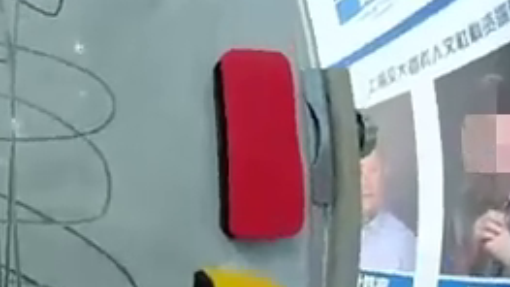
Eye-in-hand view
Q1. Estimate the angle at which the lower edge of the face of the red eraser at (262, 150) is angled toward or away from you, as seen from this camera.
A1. 9° toward

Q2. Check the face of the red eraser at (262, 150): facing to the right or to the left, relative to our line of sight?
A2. right

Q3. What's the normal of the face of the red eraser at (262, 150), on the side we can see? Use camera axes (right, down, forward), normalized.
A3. x=0.43, y=-0.15, z=-0.89

